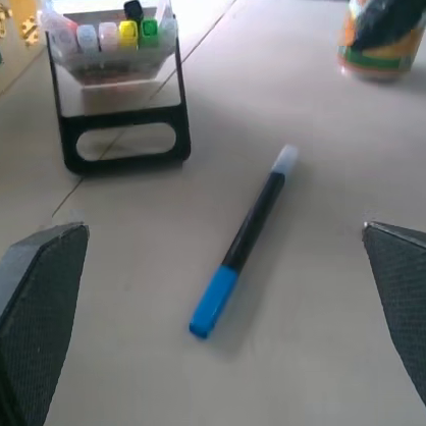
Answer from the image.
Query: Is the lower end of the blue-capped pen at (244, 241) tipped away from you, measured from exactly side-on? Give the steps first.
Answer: Ends: lower (195, 335); upper (294, 147)
Axis, upper to lower (right, down, forward): (-0.40, 0.61, -0.69)
Result: No
